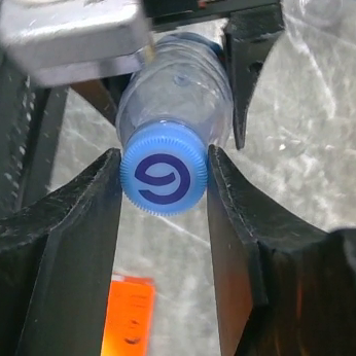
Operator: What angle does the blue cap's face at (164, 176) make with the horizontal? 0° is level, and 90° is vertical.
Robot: 29°
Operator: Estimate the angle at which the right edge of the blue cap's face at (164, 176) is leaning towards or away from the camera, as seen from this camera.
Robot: 4° towards
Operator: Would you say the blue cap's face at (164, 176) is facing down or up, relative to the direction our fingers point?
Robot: up
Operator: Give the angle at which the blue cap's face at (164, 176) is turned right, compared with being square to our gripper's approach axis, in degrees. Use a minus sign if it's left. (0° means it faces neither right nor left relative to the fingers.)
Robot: -2
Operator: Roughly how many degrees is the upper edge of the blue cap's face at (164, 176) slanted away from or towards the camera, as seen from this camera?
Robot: 34° towards
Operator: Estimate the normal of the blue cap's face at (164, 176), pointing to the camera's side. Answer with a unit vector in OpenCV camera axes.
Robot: x=-0.03, y=0.56, z=-0.83
